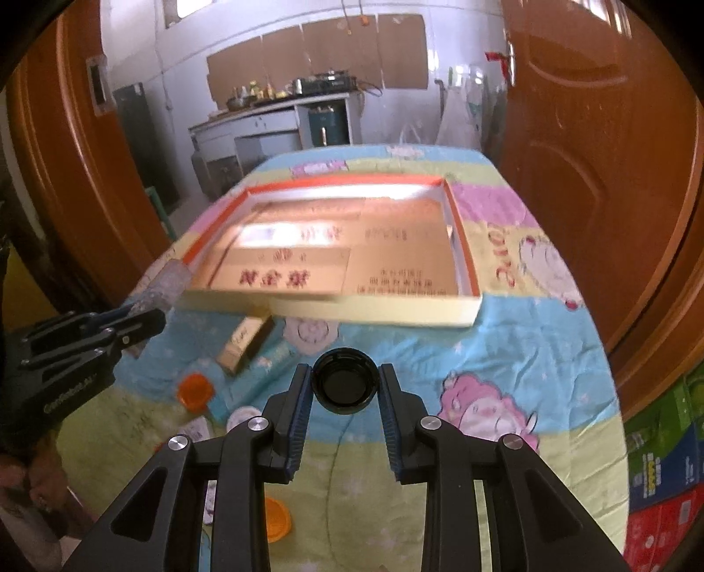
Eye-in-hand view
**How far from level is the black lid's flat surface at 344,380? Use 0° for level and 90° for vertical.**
29°

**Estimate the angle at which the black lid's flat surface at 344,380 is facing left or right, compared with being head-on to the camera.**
left by 8°

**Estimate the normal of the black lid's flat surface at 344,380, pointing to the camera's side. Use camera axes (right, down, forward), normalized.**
[-0.10, -0.29, -0.95]

